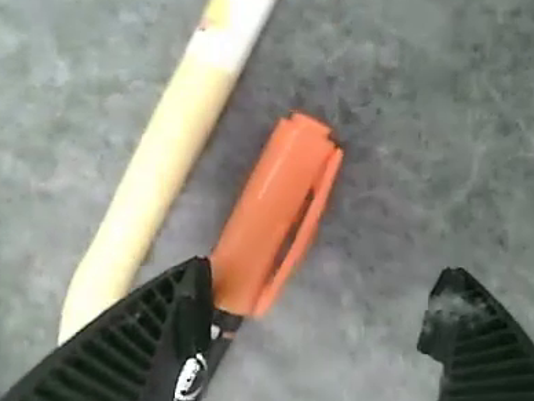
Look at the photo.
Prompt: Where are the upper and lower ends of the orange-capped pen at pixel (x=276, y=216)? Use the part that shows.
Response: (x=323, y=122) and (x=228, y=313)

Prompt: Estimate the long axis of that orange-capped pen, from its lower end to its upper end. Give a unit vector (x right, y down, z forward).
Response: [0.44, -0.88, -0.17]

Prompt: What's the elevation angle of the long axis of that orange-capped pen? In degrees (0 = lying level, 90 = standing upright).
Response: 0°

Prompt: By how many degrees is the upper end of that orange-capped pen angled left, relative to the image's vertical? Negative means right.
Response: -26

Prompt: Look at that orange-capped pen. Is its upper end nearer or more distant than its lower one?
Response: nearer

